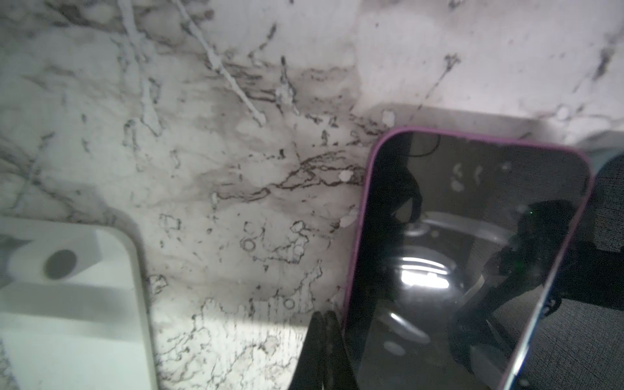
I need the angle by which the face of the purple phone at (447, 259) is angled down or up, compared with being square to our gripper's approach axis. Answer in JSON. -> {"direction": "up", "degrees": 14}
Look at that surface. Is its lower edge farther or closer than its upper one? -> farther
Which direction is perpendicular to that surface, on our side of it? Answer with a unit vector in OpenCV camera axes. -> [-0.11, 0.20, -0.97]
